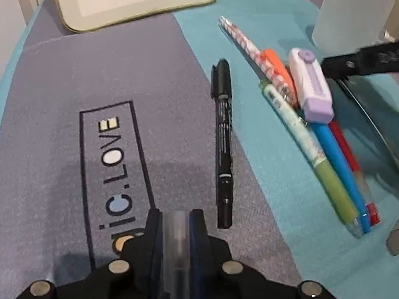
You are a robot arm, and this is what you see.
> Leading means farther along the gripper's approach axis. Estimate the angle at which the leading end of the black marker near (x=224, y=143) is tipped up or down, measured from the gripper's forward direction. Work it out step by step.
Ends: upper (x=220, y=59); lower (x=224, y=228)
Axis, lower to upper (right, down, forward): (0.04, -0.83, 0.56)
Fingers: (-0.09, -0.25, 0.96)
Result: up by 41 deg
